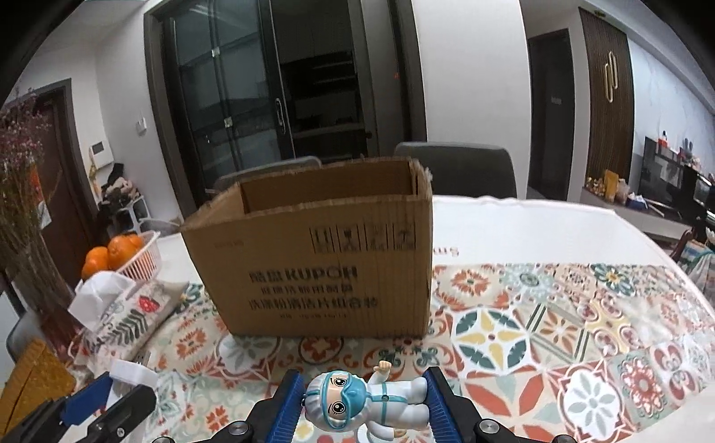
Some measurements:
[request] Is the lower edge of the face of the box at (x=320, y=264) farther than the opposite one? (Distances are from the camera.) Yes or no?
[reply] yes
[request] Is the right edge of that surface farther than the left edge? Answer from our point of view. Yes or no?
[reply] no
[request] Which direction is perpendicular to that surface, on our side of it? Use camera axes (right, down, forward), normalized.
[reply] [-0.11, 0.43, -0.90]
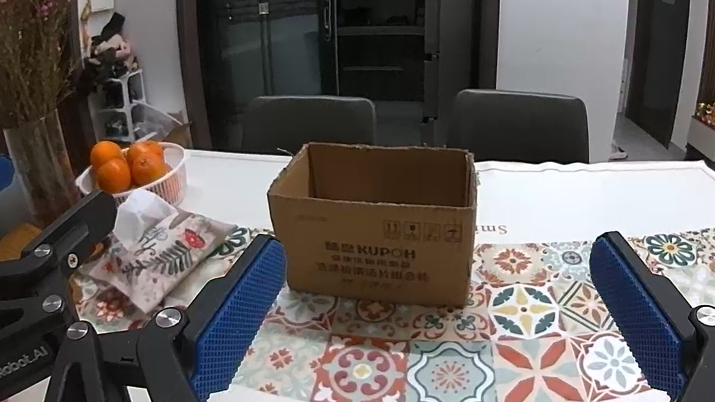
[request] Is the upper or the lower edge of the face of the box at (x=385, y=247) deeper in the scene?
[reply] lower
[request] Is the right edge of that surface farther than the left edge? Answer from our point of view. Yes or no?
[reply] no
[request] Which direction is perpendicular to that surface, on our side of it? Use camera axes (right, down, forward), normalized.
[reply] [-0.24, 0.54, -0.81]
